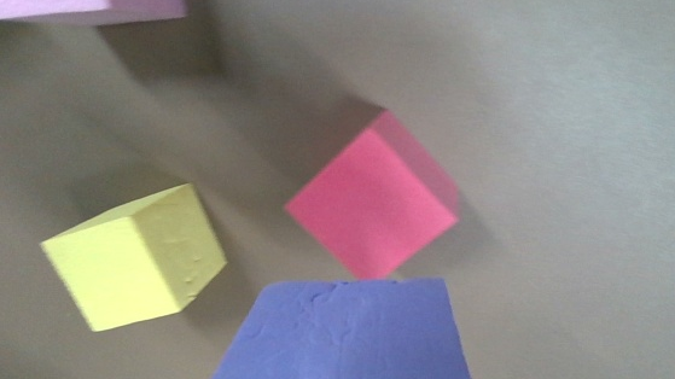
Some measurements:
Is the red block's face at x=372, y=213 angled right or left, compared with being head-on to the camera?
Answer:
left
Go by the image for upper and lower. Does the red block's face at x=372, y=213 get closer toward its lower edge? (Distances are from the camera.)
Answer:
no
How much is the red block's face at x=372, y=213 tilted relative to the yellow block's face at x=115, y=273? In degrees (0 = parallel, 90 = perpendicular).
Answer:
1°
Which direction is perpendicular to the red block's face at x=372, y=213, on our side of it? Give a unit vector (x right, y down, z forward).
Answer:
(-0.23, 0.26, -0.94)
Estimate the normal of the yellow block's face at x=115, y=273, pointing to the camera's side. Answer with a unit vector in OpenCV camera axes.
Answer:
(-0.23, 0.27, -0.94)
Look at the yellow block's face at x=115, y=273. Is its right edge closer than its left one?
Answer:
yes
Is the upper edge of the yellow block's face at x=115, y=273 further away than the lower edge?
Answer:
no
